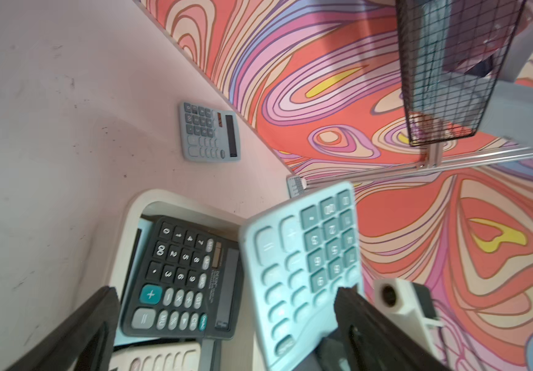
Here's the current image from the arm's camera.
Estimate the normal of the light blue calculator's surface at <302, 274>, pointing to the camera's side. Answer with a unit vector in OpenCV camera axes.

x=0.59, y=0.04, z=-0.81

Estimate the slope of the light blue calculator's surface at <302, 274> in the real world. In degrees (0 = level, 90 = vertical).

27 deg.

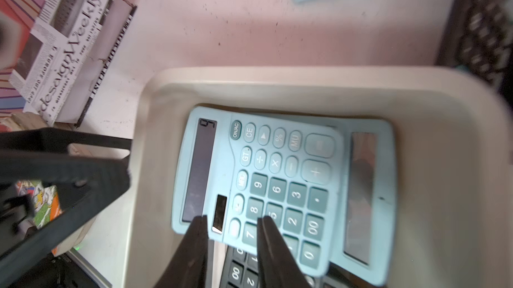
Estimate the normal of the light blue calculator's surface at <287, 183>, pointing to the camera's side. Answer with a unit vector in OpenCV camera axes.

x=-0.16, y=0.01, z=-0.99

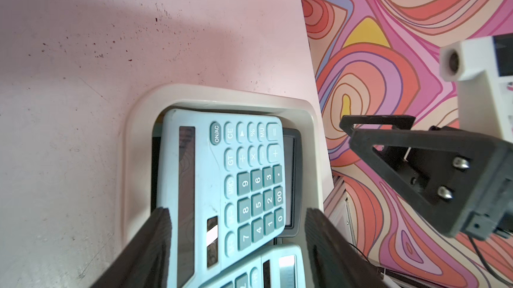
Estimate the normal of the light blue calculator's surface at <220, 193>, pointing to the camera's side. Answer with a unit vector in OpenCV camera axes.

x=0.73, y=0.03, z=-0.68

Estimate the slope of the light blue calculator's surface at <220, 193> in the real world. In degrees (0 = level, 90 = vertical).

1 deg.

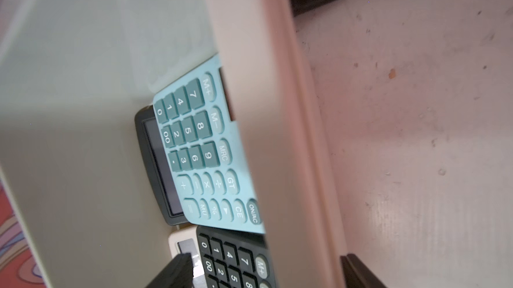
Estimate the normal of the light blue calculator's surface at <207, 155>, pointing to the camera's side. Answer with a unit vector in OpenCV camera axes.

x=-0.54, y=0.19, z=-0.82

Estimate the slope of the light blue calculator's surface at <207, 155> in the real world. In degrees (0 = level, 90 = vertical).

3 deg.

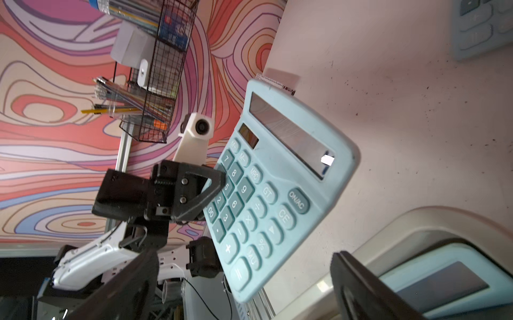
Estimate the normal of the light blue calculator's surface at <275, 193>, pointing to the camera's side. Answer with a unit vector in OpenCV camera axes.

x=-0.72, y=-0.22, z=-0.66

